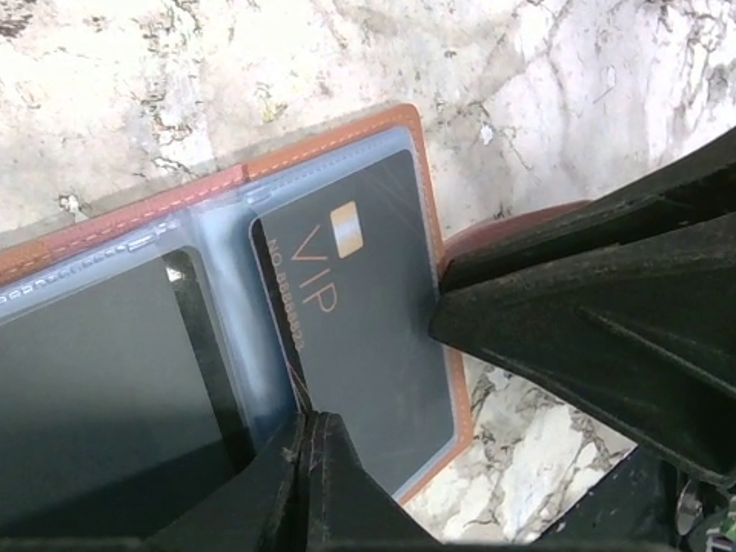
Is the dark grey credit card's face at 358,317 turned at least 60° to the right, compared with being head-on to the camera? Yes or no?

No

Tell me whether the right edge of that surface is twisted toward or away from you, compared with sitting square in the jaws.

Away

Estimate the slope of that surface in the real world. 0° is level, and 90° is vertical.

1°

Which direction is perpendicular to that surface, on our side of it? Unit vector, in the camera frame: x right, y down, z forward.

[0.72, 0.07, -0.69]

